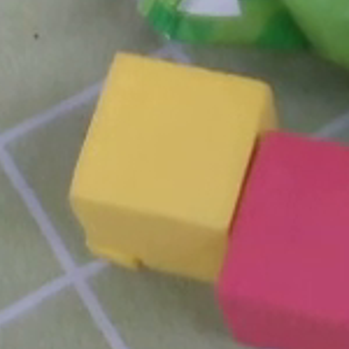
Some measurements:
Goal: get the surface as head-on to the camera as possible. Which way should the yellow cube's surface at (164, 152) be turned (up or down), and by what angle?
Turn it down by 26 deg.
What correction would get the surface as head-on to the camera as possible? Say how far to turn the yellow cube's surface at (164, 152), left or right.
Turn it right by 10 deg.
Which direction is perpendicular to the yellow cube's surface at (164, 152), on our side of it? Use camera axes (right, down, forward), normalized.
(-0.15, -0.42, -0.90)
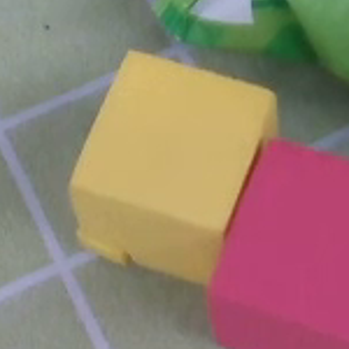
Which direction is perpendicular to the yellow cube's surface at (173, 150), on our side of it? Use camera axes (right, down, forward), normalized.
(-0.09, -0.43, -0.90)
